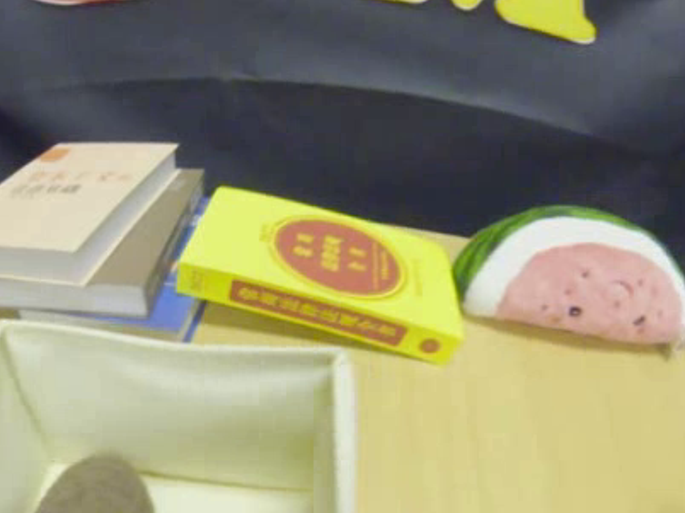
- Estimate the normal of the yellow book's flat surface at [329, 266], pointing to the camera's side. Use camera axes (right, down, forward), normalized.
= x=0.29, y=-0.79, z=-0.54
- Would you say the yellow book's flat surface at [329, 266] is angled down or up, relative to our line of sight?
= Up.
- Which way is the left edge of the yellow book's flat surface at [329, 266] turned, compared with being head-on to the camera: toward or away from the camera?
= Toward the camera.
